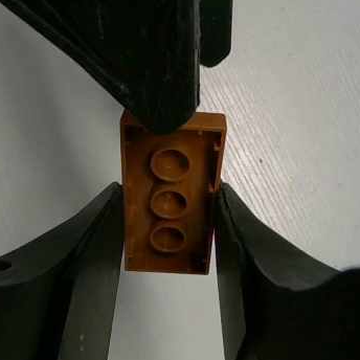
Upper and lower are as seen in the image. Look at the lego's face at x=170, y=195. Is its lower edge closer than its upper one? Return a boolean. False
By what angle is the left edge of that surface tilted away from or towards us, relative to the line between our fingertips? Towards us by 1°.
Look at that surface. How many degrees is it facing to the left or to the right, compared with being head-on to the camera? To the left by 2°.
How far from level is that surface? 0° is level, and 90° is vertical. 34°.
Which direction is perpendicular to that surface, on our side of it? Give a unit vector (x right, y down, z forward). [-0.01, 0.49, -0.87]
